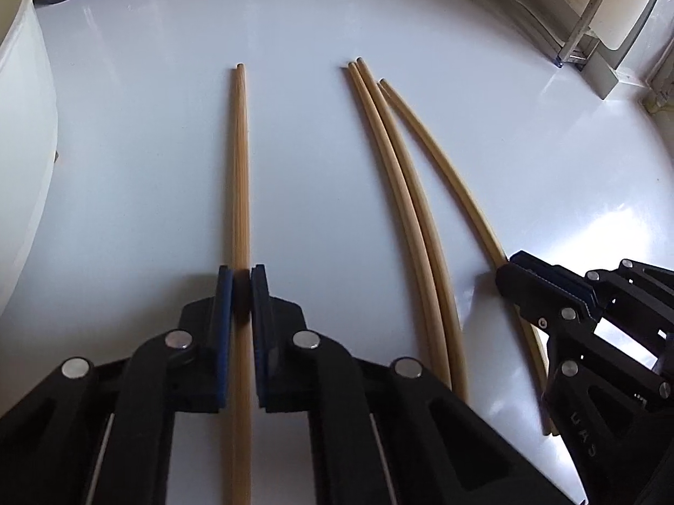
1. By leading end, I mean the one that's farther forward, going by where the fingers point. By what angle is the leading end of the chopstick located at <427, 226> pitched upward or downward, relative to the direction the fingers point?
Upward by 47 deg.
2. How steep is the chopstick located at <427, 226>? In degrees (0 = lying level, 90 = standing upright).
0 deg.
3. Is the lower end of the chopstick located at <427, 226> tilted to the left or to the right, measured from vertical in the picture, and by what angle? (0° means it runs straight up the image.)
To the right by 17 deg.
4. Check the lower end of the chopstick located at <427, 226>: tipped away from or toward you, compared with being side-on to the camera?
Toward me.
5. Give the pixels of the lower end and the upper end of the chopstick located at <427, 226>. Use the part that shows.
<462, 403> and <358, 58>
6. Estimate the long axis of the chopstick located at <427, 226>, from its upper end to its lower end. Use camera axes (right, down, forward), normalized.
[0.20, 0.95, -0.25]
